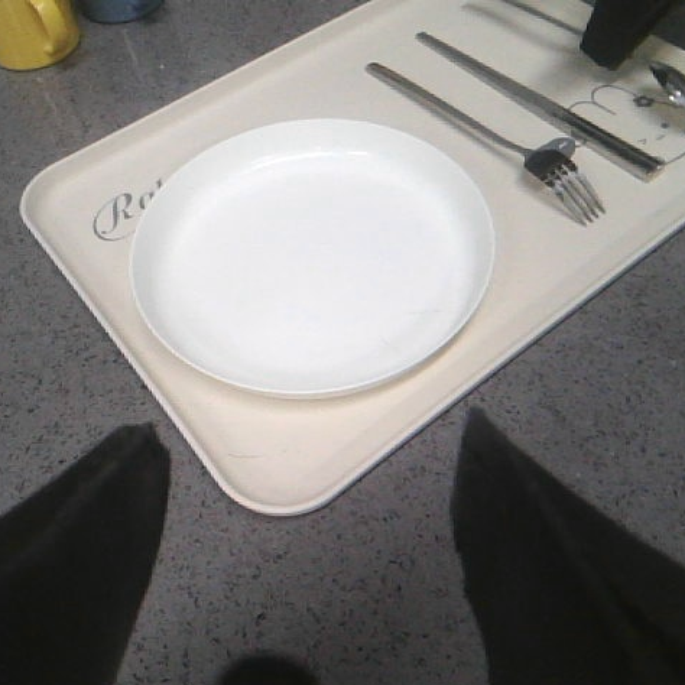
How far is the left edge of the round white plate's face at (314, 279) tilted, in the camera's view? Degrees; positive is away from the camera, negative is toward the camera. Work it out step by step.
Normal (right, down, forward): [-0.05, -0.56, -0.83]
Result: 6
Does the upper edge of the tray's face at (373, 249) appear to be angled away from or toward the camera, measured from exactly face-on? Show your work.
Normal (right, down, forward): [-0.04, -0.57, -0.82]
Result: away from the camera
